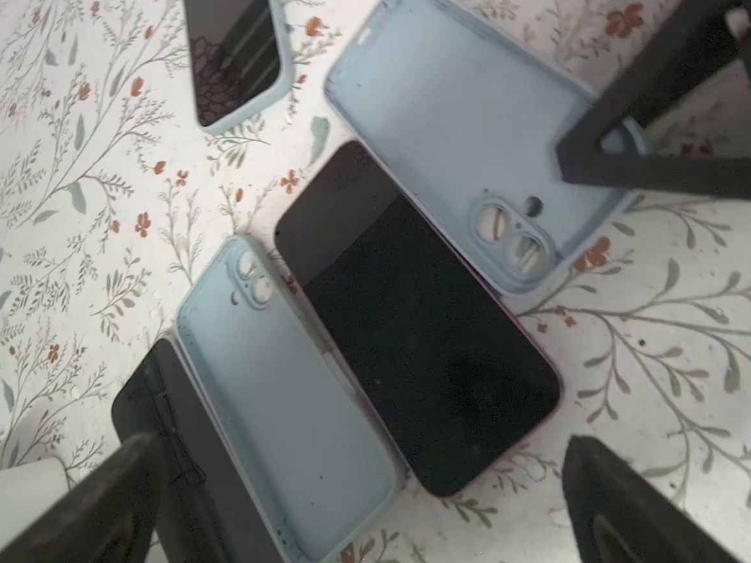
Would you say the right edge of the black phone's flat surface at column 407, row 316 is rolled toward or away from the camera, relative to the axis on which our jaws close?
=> Toward.
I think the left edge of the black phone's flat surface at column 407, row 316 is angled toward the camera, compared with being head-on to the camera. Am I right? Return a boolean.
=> False
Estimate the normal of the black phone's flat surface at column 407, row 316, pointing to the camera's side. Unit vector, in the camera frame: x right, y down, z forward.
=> (-0.46, -0.04, -0.89)
